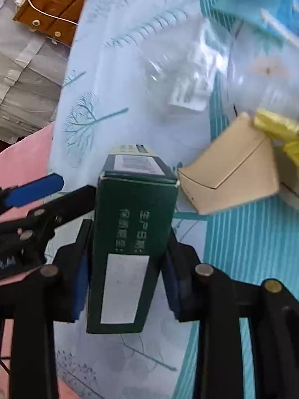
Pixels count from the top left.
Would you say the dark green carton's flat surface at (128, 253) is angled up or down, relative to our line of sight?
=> down
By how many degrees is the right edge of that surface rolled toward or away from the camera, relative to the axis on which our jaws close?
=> away from the camera by 3 degrees
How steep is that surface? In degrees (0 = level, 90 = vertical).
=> 55 degrees
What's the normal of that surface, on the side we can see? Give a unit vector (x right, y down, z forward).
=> (0.16, 0.36, -0.92)
